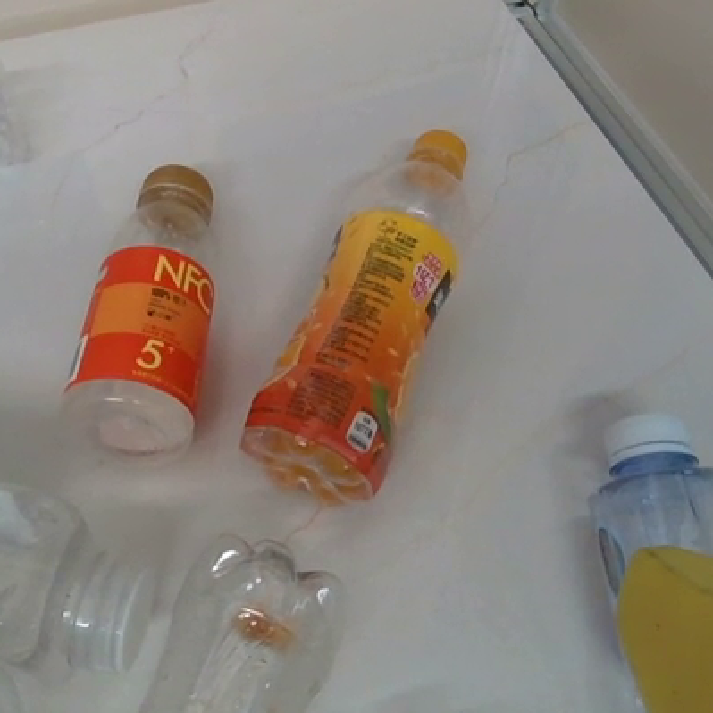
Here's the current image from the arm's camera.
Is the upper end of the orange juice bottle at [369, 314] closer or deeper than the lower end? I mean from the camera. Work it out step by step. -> Ends: upper [442, 129]; lower [299, 493]
Axis, lower to upper (right, down, forward): [0.31, -0.80, 0.52]
Result: deeper
